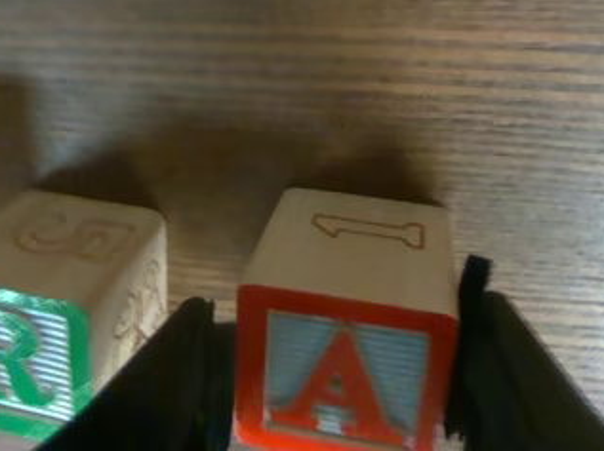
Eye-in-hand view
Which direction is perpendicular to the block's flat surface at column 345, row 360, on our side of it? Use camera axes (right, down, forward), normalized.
x=-0.18, y=0.34, z=-0.92

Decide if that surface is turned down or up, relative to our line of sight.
down

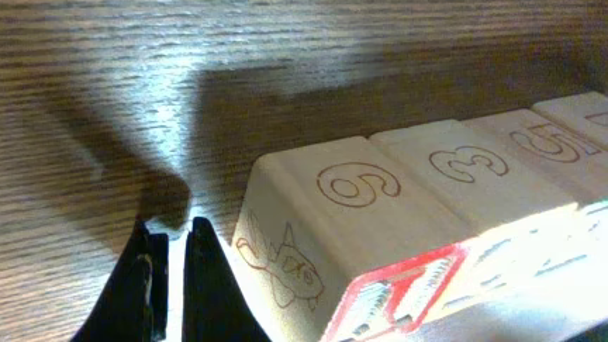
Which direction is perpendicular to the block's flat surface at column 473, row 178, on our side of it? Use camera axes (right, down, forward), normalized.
x=0.28, y=-0.71, z=-0.64

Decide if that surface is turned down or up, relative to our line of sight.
up

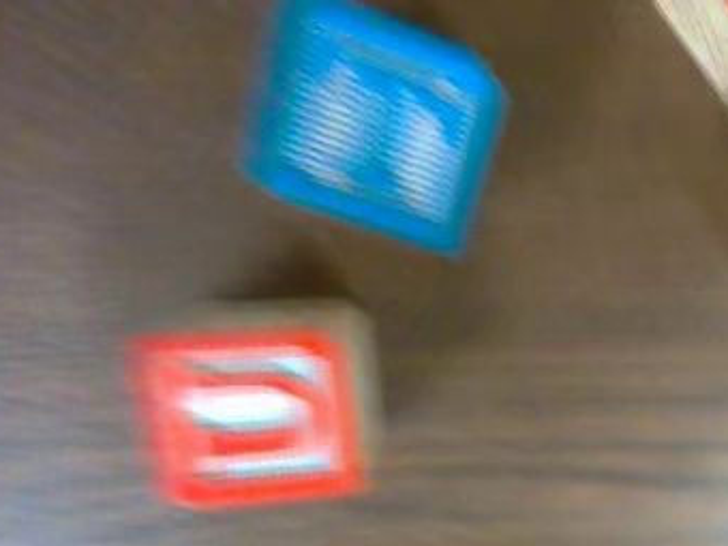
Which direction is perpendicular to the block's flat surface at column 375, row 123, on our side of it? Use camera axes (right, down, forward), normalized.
x=-0.14, y=0.11, z=-0.98

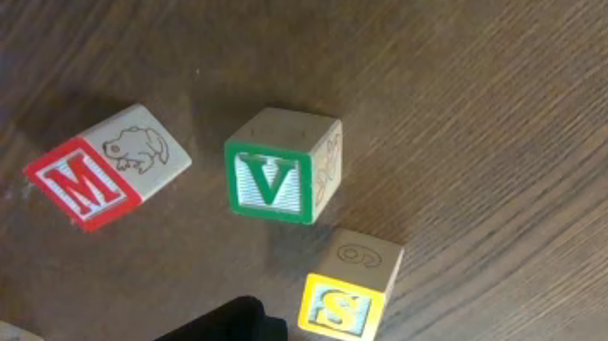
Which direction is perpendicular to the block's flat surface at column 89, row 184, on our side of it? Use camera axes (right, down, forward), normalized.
x=-0.37, y=0.48, z=-0.79

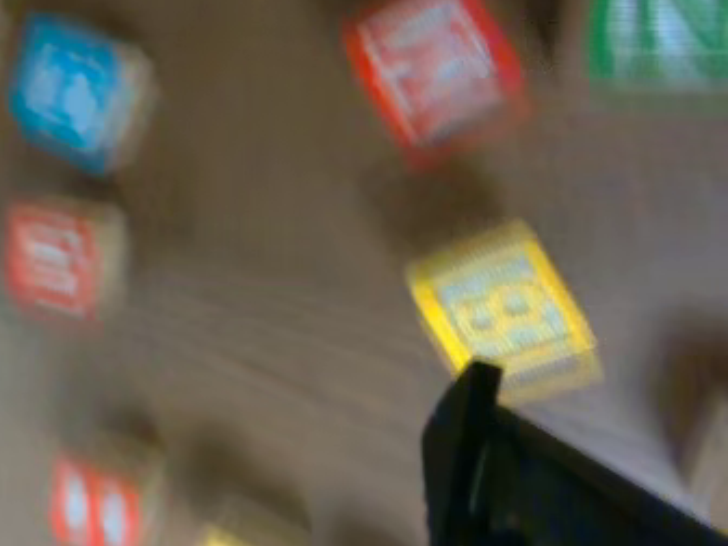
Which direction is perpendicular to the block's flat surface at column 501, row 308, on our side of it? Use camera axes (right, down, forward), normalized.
x=-0.04, y=0.29, z=-0.96

